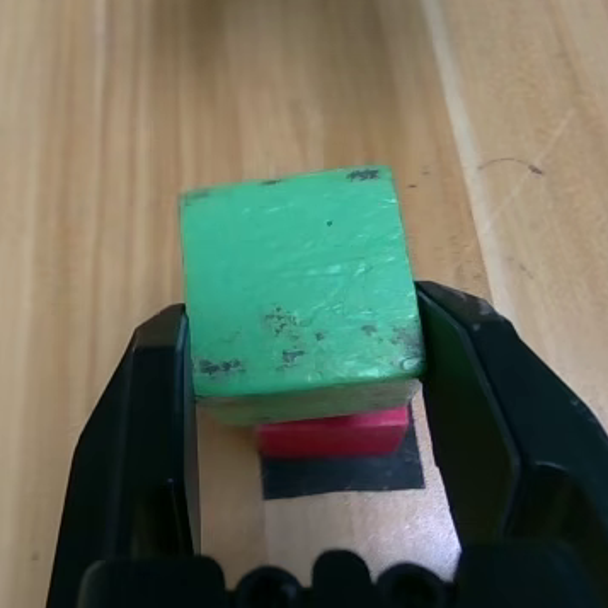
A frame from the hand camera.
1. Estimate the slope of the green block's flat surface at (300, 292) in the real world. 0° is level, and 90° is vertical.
8 degrees
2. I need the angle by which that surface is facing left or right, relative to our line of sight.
1 degree right
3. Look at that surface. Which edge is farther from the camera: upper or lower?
the upper edge
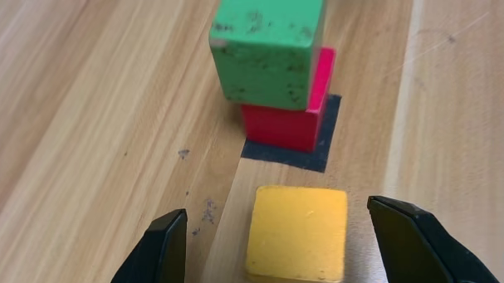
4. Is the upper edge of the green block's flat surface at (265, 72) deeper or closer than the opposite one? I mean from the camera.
closer
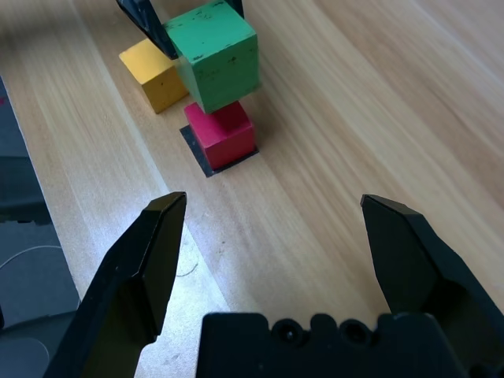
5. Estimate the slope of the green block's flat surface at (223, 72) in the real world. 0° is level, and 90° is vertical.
83 degrees
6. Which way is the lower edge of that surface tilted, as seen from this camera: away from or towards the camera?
away from the camera
